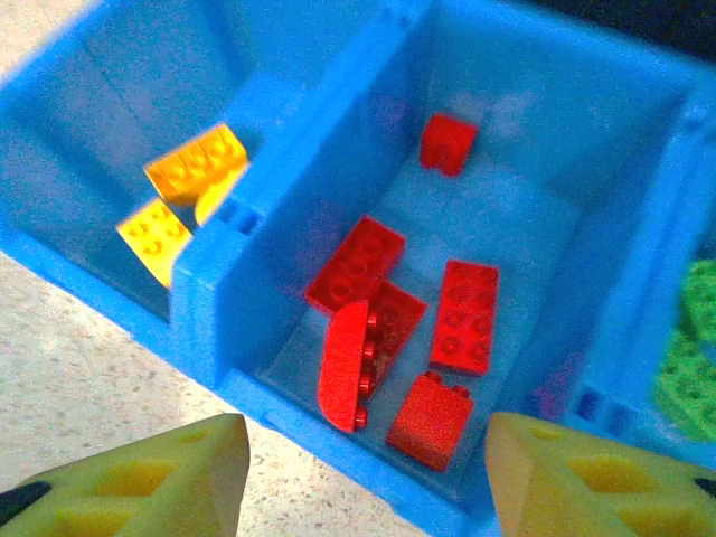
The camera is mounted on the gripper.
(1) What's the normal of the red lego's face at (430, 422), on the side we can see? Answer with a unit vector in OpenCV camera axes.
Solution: (-0.08, -0.39, -0.92)
